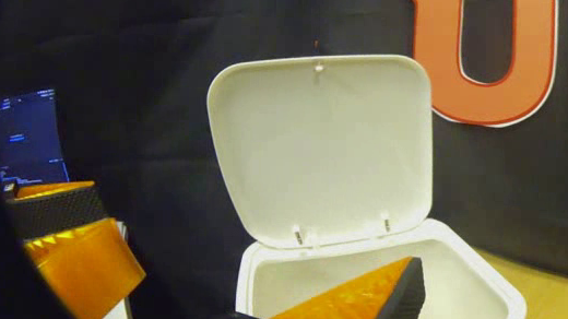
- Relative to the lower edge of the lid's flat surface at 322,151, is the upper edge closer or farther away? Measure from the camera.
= Closer
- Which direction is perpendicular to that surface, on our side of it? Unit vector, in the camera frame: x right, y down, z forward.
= (-0.07, 0.31, -0.95)
